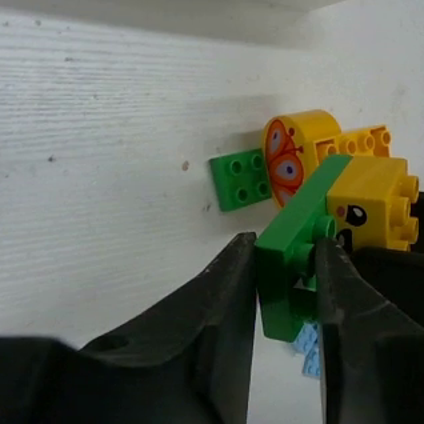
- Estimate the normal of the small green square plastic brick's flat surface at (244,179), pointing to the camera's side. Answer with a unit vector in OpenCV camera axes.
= (0.49, -0.01, -0.87)
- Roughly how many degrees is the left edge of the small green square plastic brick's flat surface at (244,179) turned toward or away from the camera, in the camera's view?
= toward by 33 degrees
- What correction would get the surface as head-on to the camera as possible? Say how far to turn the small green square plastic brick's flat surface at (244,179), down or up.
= turn it down by 4 degrees
